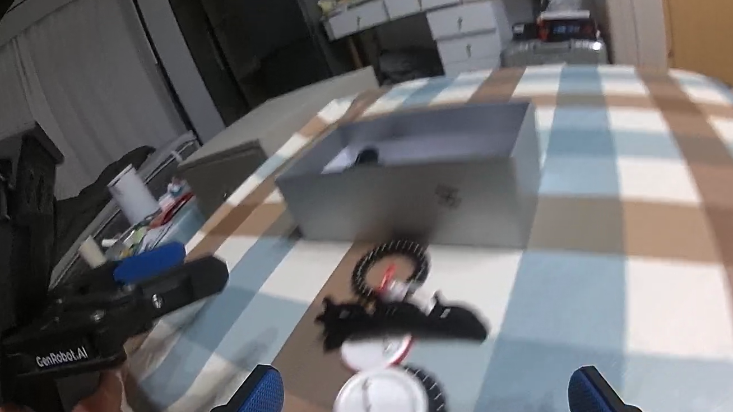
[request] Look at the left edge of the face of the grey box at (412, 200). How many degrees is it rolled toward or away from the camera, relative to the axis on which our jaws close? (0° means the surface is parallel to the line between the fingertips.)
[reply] Away from the camera by 21°.
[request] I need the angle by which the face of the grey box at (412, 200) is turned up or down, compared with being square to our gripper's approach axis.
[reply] Down by 34°.
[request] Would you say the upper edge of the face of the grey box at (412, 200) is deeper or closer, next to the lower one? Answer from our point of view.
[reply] Closer.
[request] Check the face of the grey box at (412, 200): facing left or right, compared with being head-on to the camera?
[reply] Left.
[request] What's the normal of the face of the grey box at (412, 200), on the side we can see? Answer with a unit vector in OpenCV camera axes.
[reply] x=-0.47, y=0.59, z=-0.66
